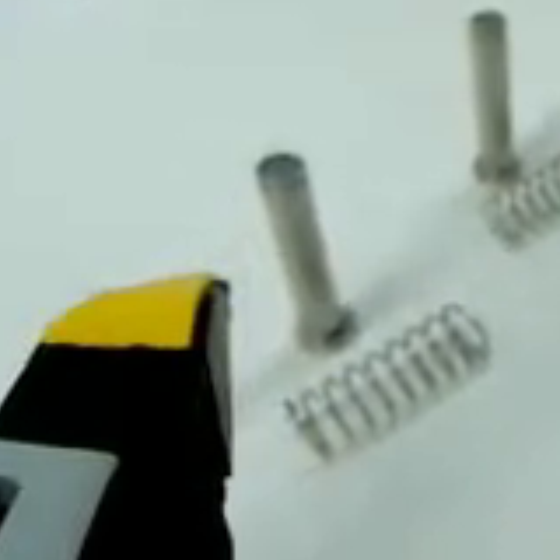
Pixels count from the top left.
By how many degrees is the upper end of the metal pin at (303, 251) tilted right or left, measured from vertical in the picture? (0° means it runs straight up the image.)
left by 16°
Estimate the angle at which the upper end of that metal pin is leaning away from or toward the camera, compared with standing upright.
0°
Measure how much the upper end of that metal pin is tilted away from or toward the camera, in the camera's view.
toward by 43°
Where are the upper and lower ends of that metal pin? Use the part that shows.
(277, 153) and (332, 348)
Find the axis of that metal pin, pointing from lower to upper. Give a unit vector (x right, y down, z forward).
x=-0.20, y=-0.69, z=-0.69
